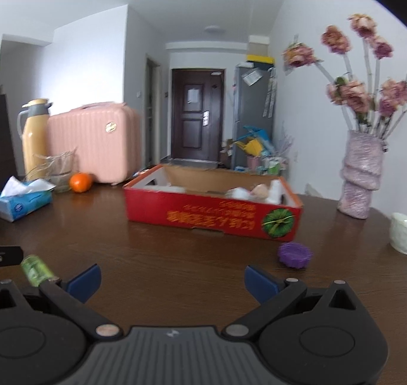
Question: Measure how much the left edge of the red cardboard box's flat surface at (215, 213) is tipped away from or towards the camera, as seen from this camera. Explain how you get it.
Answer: Normal (right, down, forward): x=-0.14, y=0.36, z=-0.92
Result: away from the camera by 6°

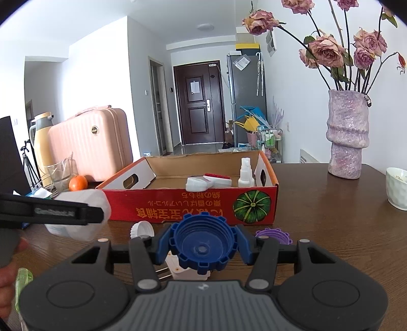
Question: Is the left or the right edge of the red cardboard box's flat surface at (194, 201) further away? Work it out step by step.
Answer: Normal (right, down, forward): x=-0.16, y=0.36, z=-0.92
Result: the left edge

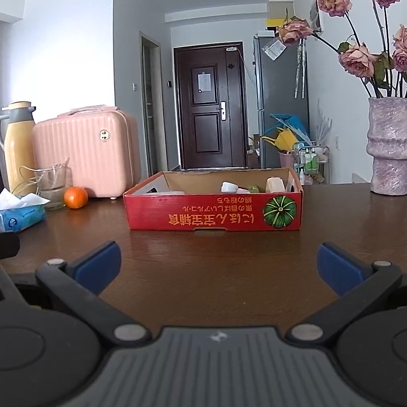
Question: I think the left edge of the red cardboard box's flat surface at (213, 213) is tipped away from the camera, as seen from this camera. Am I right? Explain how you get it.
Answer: Normal (right, down, forward): x=-0.19, y=0.35, z=-0.92
Result: yes

